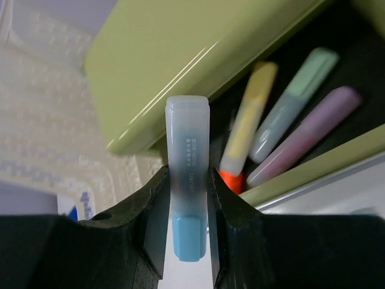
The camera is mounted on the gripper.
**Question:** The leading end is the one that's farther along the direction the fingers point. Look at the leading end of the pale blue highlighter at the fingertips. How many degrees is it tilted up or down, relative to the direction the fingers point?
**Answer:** Up by 61 degrees.

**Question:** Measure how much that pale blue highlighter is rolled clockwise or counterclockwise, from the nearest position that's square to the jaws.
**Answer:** Clockwise by 1 degree.

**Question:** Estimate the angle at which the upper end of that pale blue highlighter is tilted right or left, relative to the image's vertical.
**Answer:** 0 degrees.

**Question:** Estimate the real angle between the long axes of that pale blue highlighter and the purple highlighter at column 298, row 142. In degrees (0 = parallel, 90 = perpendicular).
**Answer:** 38 degrees.

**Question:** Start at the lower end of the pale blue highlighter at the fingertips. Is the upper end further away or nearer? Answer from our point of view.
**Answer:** Nearer.

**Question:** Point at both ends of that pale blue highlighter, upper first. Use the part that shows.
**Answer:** column 188, row 95 and column 189, row 261

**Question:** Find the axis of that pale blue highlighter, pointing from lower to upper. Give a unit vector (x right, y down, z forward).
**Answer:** (0.00, -0.93, -0.37)

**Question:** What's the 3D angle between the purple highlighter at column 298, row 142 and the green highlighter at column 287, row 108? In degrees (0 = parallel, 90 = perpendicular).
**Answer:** 10 degrees.

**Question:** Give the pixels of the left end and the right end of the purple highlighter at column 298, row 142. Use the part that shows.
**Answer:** column 250, row 187 and column 355, row 90

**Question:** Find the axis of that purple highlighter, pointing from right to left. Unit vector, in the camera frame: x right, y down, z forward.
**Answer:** (-0.61, 0.70, 0.37)

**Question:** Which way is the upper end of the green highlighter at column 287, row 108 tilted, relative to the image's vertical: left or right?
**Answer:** Right.

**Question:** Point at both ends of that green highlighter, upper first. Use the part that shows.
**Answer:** column 330, row 49 and column 250, row 159

